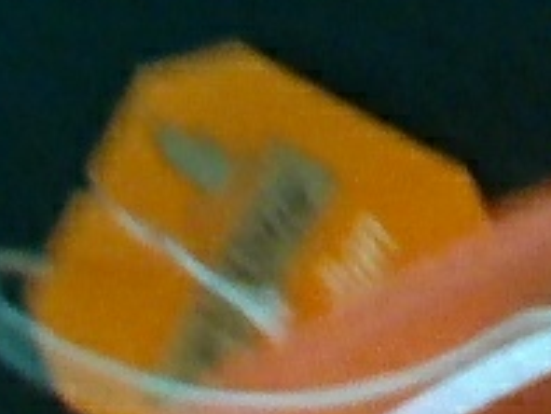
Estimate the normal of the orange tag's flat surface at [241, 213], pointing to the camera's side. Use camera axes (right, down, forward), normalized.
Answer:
[-0.10, 0.17, -0.98]
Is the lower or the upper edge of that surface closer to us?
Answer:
the upper edge
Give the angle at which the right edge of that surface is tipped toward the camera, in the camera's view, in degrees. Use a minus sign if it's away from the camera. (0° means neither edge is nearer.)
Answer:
7
